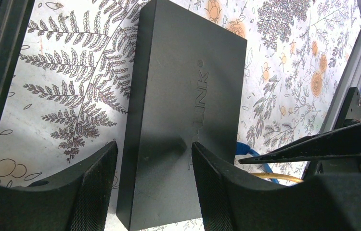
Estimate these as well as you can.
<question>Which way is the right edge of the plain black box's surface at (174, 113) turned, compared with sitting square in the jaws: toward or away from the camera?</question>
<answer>Away.</answer>
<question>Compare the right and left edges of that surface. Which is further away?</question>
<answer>Right.</answer>
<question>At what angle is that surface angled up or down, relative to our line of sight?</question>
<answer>0°.</answer>
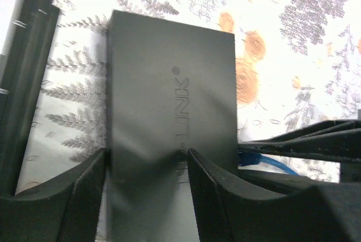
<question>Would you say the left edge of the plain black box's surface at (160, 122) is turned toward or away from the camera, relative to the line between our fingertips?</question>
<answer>Toward.</answer>
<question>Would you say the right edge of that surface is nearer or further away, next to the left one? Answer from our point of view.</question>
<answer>Further away.</answer>
